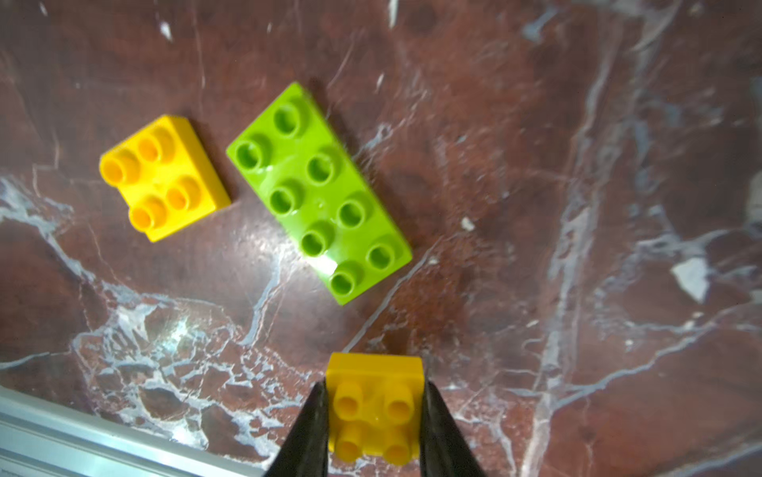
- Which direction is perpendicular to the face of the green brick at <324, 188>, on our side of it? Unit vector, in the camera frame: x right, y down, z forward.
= (-0.05, 0.27, -0.96)
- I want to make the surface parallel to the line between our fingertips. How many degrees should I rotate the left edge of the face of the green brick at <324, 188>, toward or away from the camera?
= turn it toward the camera by 4 deg
